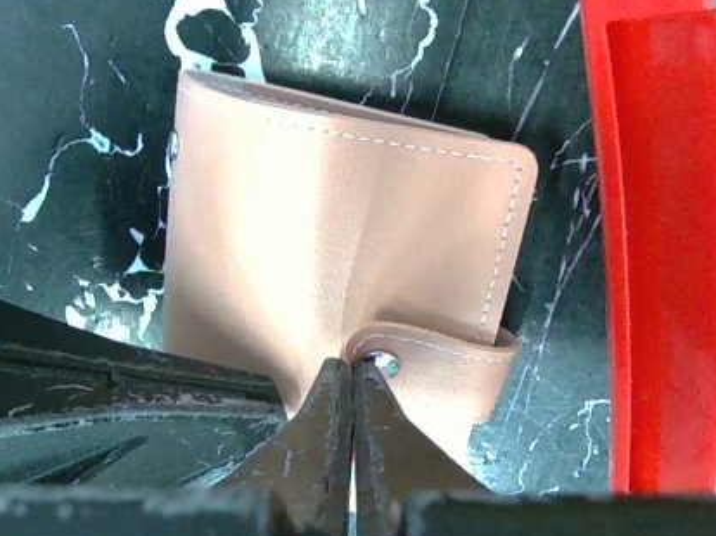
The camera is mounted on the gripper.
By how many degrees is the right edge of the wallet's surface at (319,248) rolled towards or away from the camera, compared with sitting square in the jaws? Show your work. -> Normal (right, down, forward): (-0.25, 0.35, -0.90)
Line between the fingertips: (1.00, -0.01, -0.01)
Result: towards by 14°
